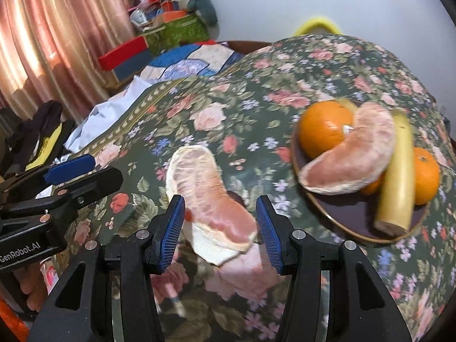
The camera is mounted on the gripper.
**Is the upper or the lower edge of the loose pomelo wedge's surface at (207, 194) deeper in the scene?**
The upper edge.

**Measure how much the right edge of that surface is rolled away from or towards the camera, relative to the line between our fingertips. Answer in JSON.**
{"direction": "away", "degrees": 4}

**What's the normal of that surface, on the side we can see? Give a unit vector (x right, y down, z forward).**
[0.11, -0.58, -0.80]

